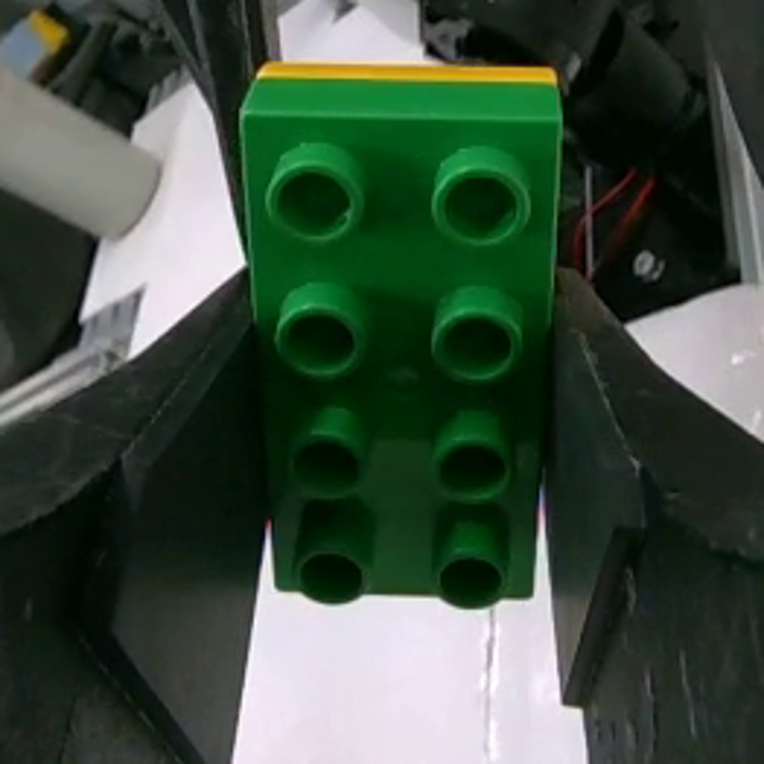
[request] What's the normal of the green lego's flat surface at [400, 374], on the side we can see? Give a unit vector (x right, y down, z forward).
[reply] (-0.07, 0.54, -0.84)
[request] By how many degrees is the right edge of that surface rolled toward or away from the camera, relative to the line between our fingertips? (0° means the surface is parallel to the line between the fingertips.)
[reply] 0°
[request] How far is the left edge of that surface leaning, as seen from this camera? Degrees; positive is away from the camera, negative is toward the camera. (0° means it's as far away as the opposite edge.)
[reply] 4
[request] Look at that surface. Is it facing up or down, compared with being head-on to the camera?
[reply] down
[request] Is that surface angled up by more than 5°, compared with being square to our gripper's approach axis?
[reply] yes
